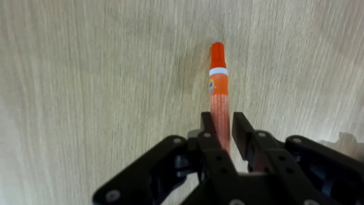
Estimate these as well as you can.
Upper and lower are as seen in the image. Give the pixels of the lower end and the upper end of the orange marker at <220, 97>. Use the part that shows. <223, 152> and <216, 42>
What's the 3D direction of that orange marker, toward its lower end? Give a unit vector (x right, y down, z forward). x=-0.01, y=0.93, z=-0.36
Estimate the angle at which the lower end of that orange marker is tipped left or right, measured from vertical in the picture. Right by 4°
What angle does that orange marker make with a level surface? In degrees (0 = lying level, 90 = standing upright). 38°
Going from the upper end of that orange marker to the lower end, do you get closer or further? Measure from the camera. Closer
